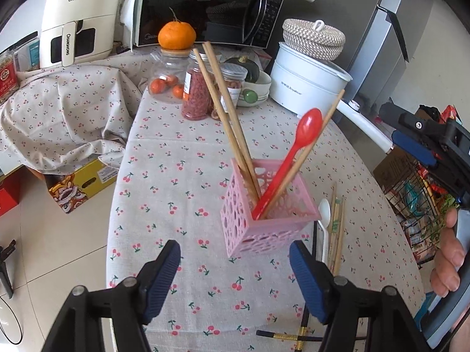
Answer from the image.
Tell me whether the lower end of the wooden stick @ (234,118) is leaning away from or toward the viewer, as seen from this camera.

Away

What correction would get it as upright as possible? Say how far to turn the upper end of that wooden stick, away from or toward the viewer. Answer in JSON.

{"turn": "toward", "degrees": 10}

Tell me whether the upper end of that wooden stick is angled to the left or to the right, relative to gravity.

Left

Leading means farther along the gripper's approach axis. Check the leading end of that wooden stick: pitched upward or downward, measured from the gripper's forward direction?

Down

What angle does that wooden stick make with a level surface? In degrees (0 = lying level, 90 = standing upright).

56 degrees

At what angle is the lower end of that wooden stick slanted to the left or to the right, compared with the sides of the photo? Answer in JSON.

{"direction": "right", "degrees": 19}

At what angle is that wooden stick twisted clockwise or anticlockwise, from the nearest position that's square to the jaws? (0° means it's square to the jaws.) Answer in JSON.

{"direction": "anticlockwise", "degrees": 20}

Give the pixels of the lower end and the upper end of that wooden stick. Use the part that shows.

(260,198) and (205,41)

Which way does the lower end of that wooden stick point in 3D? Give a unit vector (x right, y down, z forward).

x=0.31, y=0.79, z=0.53

